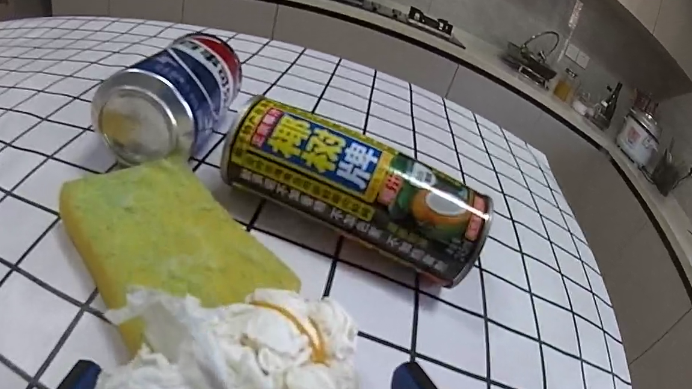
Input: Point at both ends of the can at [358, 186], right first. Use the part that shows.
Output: [479, 254] and [230, 129]
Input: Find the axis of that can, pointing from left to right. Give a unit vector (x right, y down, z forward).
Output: x=0.90, y=0.44, z=-0.04
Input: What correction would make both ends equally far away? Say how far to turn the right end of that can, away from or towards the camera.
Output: Turn it 1° away from the camera
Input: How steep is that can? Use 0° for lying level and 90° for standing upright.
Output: 2°
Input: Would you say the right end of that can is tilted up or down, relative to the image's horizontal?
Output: Down
